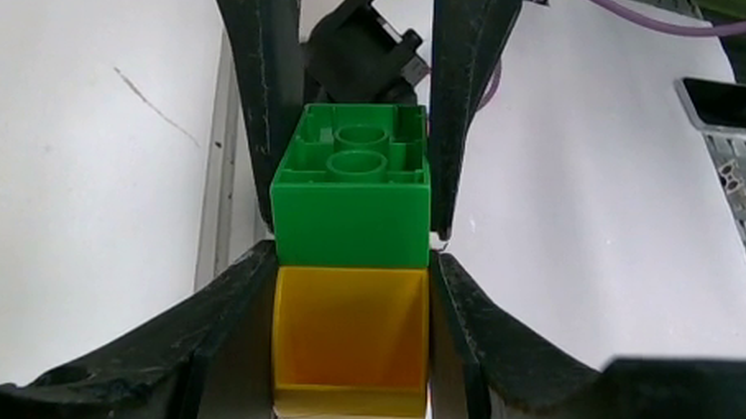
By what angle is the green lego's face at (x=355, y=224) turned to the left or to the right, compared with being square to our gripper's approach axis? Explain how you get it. Normal (right, down, forward): [-0.08, 0.51, -0.86]
Fingers: [0.02, -0.79, 0.61]
Result: to the left by 4°
